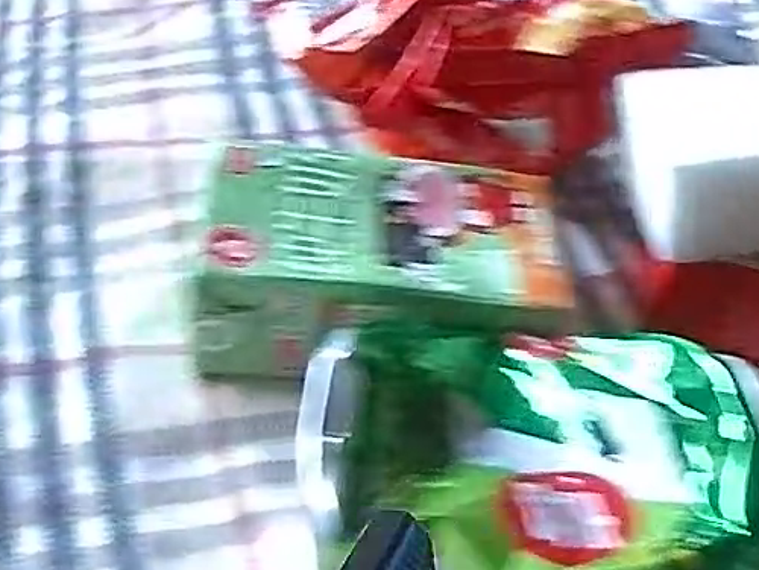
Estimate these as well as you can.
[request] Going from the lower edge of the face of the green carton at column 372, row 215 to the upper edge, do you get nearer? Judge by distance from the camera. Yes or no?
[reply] No.
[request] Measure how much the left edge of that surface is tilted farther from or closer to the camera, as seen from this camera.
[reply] 13° closer.
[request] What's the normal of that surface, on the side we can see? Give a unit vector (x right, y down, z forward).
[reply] [0.15, -0.66, -0.74]
